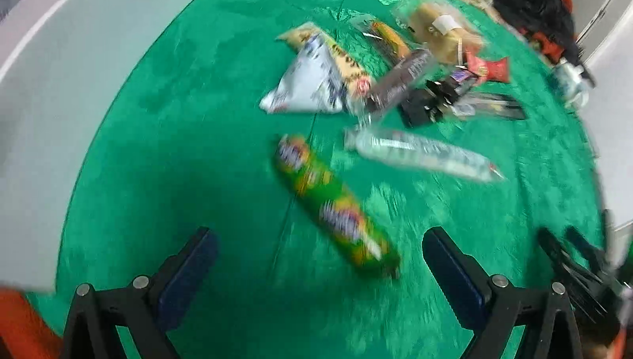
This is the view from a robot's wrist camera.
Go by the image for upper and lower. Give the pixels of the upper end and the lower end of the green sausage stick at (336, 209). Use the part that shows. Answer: (277, 138) and (395, 279)
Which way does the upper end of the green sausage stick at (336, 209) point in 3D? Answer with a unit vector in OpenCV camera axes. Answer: x=-0.63, y=-0.76, z=0.17
